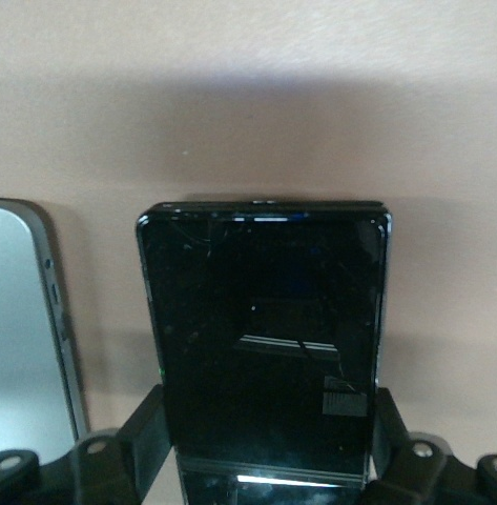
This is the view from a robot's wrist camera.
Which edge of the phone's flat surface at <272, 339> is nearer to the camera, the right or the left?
the right edge
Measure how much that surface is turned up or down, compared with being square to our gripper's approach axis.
down by 13 degrees
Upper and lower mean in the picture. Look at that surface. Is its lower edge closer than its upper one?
no
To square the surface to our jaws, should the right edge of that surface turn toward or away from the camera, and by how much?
turn it away from the camera by 4 degrees
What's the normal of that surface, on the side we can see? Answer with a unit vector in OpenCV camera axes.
(-0.19, 0.34, -0.92)
